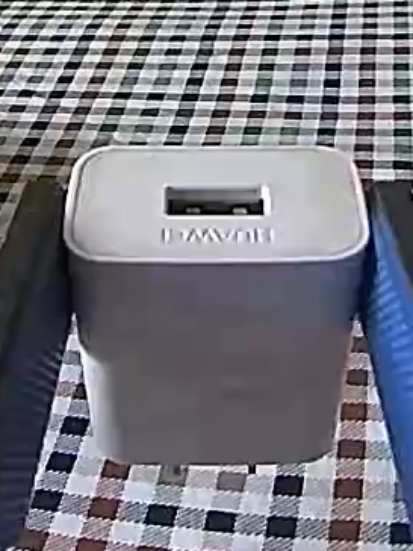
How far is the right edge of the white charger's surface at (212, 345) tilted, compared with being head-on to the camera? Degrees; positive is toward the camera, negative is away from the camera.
-1
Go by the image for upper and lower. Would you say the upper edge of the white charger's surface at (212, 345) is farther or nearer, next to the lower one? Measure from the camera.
Nearer.
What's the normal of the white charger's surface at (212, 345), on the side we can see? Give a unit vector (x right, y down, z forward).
[0.01, 0.71, -0.71]
